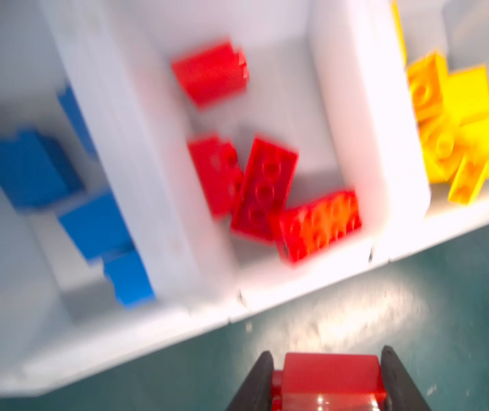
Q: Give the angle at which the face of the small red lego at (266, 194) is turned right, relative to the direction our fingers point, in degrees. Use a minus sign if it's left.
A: 9
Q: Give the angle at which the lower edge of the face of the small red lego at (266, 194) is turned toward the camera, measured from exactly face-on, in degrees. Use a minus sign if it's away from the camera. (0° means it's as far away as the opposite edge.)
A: 3
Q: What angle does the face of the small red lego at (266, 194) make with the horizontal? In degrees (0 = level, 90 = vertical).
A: 4°
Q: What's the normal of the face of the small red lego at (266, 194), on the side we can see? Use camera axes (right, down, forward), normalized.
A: [-0.18, 0.00, -0.98]
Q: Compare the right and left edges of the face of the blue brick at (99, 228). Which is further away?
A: left
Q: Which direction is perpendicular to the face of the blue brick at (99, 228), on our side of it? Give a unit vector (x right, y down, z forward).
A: [-0.10, 0.04, -0.99]
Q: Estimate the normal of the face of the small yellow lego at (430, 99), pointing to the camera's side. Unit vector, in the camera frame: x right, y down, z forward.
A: [-0.51, 0.03, -0.86]
